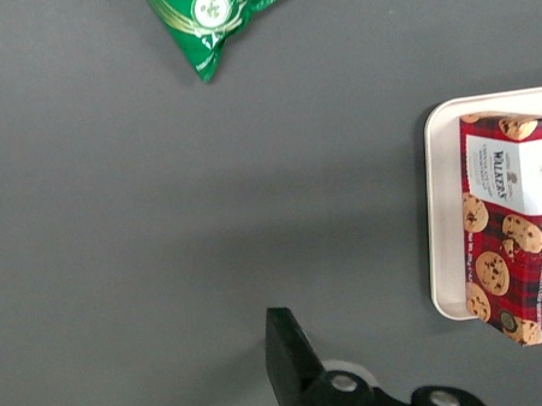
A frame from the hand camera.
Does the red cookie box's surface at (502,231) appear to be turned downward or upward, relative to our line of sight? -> down
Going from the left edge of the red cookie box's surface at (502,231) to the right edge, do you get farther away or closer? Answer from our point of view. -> closer
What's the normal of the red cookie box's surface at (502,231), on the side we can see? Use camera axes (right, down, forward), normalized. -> (-0.97, 0.13, -0.22)
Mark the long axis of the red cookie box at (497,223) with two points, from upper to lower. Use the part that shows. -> (492,112) and (502,341)
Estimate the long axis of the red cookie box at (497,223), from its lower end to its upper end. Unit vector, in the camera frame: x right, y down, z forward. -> (-0.08, -0.97, -0.22)
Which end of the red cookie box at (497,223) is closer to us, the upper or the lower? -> upper
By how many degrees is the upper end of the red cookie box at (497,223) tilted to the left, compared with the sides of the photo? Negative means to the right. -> 2
